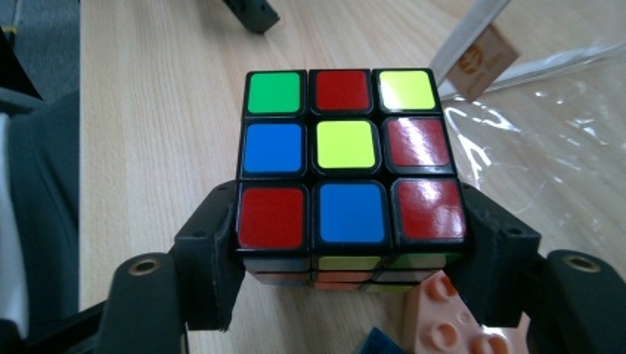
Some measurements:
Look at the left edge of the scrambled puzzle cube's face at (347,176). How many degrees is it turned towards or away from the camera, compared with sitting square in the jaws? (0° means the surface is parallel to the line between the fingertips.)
2 degrees away
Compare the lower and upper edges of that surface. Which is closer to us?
Lower
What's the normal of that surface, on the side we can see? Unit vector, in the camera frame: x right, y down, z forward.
x=-0.02, y=-0.45, z=-0.89
